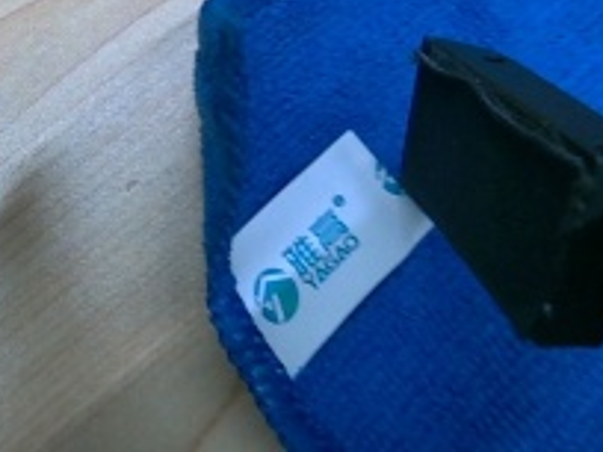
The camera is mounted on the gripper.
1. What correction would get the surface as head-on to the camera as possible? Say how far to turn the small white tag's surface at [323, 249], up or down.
Turn it 13 deg down
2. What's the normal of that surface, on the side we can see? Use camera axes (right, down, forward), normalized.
[0.22, -0.26, -0.94]
